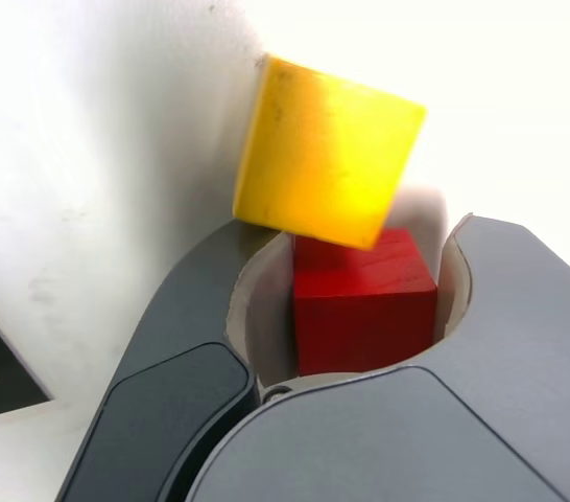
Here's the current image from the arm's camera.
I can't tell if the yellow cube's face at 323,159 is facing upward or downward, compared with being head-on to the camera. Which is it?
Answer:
downward
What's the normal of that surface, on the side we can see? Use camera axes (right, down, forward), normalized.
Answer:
(0.05, 0.43, -0.90)
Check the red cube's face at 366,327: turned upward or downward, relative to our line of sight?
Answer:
downward
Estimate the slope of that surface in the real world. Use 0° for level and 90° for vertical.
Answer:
7 degrees
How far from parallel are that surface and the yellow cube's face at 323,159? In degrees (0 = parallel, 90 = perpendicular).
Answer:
6 degrees
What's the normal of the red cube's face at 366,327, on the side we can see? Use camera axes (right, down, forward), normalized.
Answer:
(-0.06, 0.42, -0.91)
